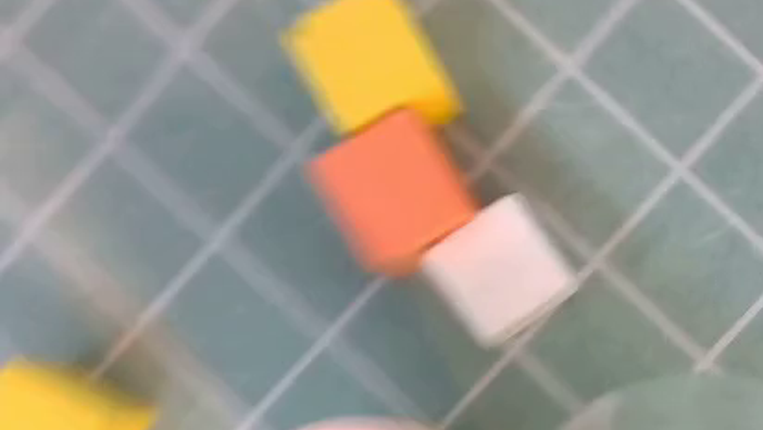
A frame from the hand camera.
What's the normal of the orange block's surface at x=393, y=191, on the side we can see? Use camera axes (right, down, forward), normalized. x=-0.22, y=-0.12, z=-0.97
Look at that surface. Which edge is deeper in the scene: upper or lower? Upper
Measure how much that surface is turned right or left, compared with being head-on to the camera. 12 degrees left
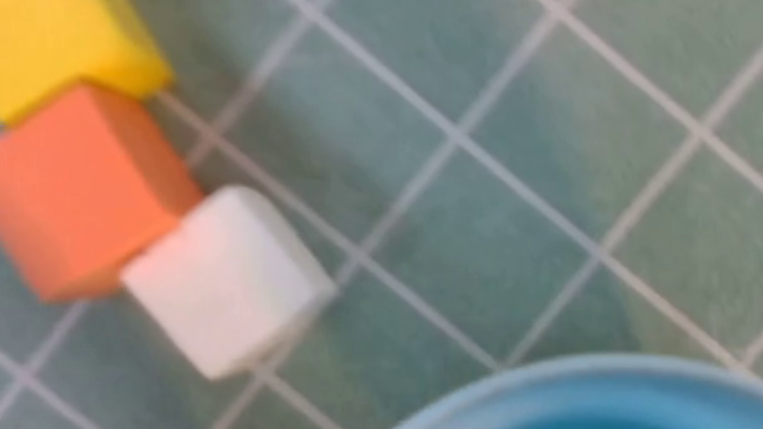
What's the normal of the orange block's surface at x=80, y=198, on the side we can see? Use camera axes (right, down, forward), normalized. x=-0.12, y=0.00, z=-0.99
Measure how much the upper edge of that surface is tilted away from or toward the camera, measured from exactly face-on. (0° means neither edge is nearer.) 0 degrees
